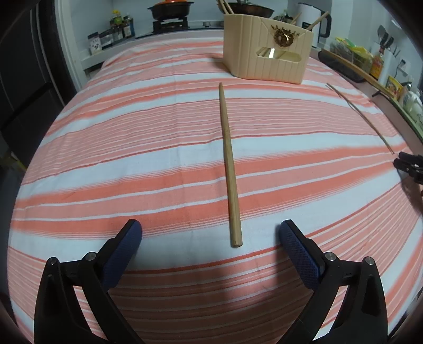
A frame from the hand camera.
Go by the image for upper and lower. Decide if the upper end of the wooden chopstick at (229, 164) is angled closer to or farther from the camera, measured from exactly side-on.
farther
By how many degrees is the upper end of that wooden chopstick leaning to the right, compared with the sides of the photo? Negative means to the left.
-6
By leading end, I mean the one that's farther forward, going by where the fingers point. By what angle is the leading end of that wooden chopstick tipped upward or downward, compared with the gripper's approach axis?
40 degrees up
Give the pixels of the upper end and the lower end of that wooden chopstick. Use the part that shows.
(219, 82) and (236, 247)
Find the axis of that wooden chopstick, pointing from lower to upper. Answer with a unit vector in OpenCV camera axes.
[-0.01, -0.81, 0.58]
